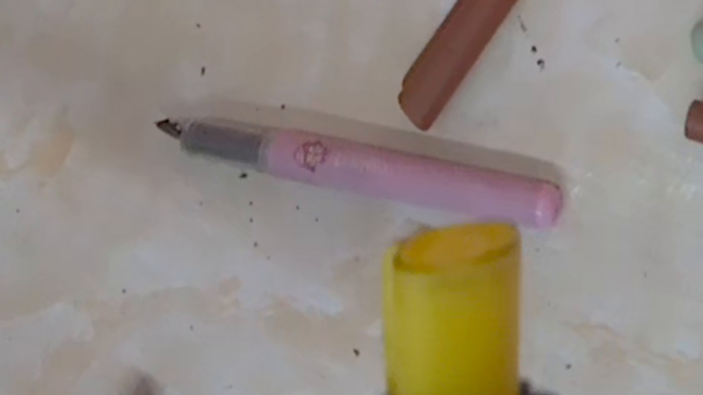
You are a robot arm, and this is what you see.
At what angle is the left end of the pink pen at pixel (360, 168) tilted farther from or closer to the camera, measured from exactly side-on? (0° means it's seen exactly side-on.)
Farther by 26°

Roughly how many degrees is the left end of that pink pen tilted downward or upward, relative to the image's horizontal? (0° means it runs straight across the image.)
Up by 12°

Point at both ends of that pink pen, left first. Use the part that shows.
(156, 125) and (560, 211)

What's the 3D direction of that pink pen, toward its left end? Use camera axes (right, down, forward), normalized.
x=-0.88, y=-0.19, z=0.43

